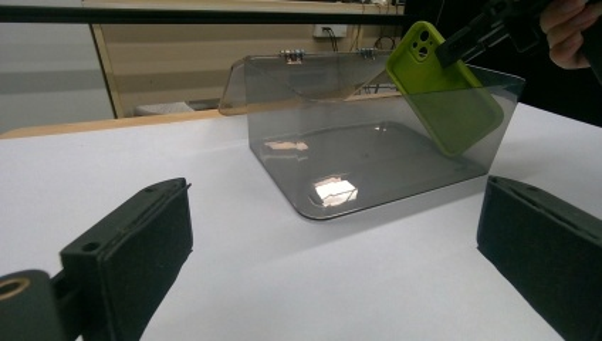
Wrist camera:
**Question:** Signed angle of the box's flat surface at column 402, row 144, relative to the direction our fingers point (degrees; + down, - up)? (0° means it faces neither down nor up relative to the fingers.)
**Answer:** 14

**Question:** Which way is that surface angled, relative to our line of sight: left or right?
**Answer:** right

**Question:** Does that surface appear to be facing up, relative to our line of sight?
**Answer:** no

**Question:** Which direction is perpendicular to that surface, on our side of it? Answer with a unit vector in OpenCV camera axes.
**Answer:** [0.42, 0.48, -0.77]

